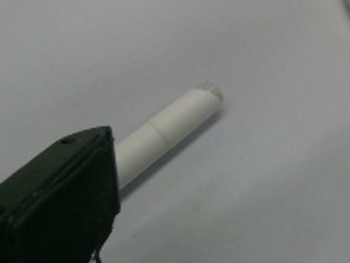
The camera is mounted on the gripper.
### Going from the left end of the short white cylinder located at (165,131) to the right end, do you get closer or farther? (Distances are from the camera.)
Farther

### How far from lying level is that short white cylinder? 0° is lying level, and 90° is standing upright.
0 degrees

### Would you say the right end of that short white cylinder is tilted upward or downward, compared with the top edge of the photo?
Upward

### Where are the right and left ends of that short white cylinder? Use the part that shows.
(218,90) and (109,174)

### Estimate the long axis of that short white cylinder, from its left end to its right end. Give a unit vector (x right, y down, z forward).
(0.75, -0.60, 0.29)

